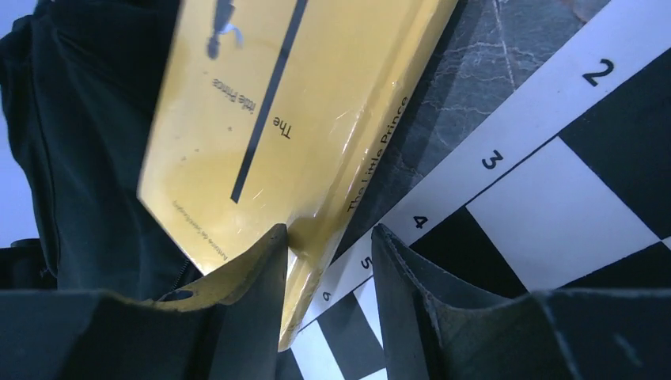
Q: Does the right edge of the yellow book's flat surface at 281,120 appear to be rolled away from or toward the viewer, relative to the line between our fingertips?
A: Toward
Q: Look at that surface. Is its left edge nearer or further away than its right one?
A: Further away
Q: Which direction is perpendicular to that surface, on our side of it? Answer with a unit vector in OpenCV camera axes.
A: [-0.56, 0.06, -0.83]
